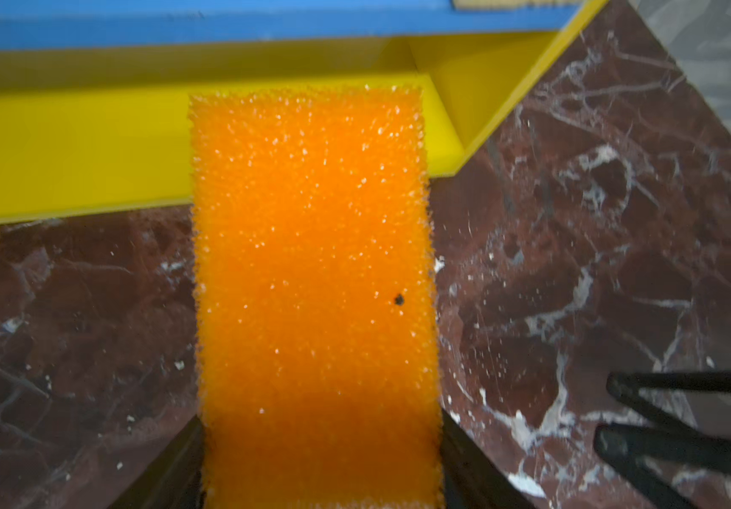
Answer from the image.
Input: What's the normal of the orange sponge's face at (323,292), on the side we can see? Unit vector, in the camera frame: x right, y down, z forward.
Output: (0.19, -0.06, -0.98)
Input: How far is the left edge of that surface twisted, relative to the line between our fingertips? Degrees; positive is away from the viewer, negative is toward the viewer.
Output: -2
